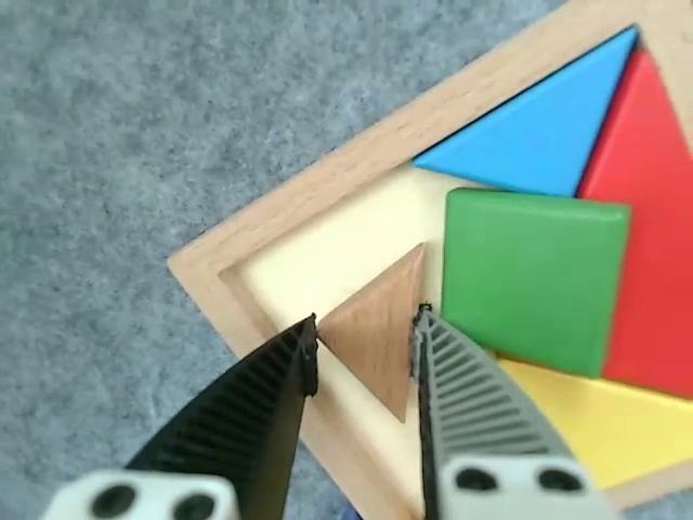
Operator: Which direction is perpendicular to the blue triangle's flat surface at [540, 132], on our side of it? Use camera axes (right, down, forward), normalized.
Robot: (-0.10, 0.32, -0.94)
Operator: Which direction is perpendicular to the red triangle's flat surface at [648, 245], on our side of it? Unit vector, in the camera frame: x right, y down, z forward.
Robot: (-0.07, 0.34, -0.94)
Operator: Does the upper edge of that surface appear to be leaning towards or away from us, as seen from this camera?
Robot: Towards us
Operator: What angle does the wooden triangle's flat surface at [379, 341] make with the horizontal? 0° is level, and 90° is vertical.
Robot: 4°
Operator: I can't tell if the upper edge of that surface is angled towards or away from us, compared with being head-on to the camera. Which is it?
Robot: Towards us
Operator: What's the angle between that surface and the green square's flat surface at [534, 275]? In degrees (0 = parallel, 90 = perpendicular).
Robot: 20°
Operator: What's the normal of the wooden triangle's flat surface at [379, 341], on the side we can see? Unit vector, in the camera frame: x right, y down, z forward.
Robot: (-0.01, 0.37, -0.93)
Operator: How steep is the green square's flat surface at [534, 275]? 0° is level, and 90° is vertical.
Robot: 16°
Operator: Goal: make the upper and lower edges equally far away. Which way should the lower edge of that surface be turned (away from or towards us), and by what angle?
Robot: Turn it 22° towards us
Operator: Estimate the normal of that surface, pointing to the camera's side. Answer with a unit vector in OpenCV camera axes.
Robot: (-0.36, 0.34, -0.87)
